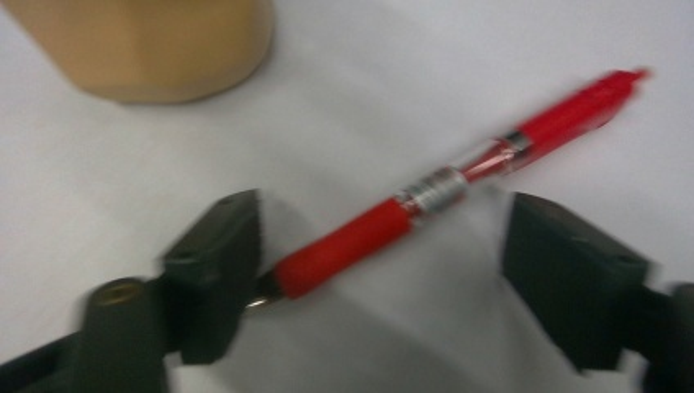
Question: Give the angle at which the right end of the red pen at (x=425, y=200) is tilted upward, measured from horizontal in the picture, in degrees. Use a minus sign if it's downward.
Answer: 29

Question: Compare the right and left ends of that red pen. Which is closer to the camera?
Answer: Left.

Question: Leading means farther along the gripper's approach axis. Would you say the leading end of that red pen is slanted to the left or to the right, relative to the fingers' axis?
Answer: Right.

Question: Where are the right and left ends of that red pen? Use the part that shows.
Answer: (x=648, y=74) and (x=247, y=300)

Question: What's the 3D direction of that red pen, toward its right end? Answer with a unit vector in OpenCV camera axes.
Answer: x=0.87, y=-0.47, z=0.17

